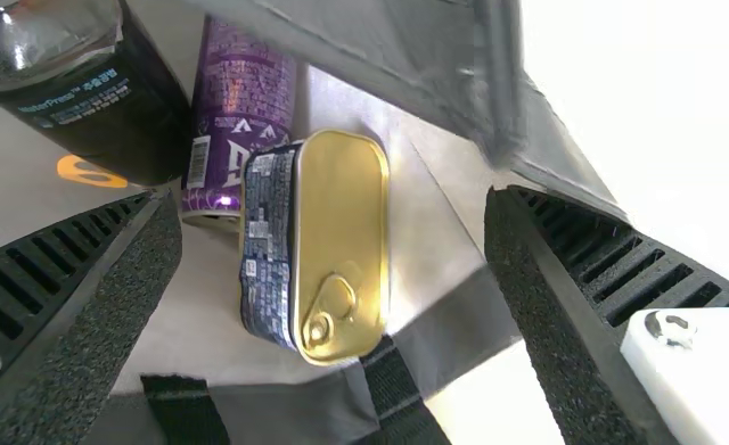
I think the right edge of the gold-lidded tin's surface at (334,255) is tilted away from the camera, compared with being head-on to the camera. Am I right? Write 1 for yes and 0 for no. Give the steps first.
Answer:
Normal (right, down, forward): (0.75, -0.08, -0.65)
Result: 1
